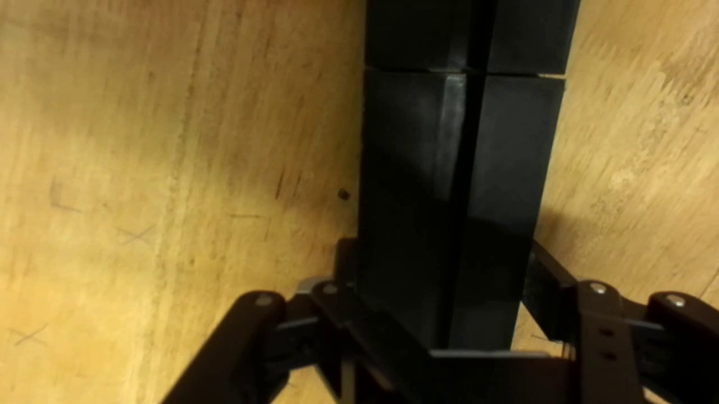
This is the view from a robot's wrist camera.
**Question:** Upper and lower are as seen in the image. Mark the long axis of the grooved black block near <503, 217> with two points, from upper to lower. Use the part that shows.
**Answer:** <527, 77> and <480, 356>

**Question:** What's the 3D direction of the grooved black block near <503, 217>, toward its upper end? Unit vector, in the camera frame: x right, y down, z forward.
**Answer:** x=0.04, y=-0.95, z=-0.32

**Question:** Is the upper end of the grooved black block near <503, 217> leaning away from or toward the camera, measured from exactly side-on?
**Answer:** toward the camera

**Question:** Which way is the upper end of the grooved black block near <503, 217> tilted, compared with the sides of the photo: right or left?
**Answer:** right

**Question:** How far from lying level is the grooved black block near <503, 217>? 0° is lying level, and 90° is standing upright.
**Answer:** 2°

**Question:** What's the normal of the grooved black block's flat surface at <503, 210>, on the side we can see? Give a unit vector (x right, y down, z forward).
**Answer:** x=0.15, y=0.33, z=-0.93

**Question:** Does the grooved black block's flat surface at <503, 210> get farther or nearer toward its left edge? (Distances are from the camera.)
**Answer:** nearer

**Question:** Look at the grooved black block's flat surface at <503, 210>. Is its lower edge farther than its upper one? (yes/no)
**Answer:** yes

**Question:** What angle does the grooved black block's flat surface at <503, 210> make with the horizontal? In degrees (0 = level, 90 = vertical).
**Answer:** 6°

